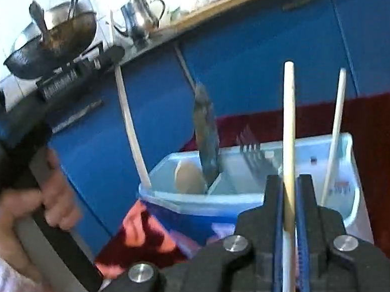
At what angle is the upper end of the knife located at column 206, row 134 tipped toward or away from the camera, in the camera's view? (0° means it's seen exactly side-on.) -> toward by 24 degrees
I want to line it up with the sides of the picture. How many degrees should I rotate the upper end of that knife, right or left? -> turn it right by 8 degrees
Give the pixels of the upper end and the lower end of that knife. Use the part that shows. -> column 199, row 84 and column 214, row 184
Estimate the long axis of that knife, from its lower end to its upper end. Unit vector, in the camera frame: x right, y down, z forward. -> [-0.15, -0.89, -0.42]
